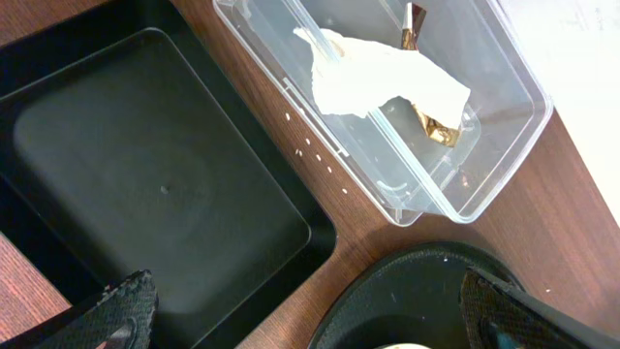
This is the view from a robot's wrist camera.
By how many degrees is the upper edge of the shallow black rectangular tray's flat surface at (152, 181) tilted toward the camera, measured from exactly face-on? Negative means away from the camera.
-3
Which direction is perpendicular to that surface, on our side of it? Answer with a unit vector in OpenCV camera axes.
(0.37, -0.08, -0.93)
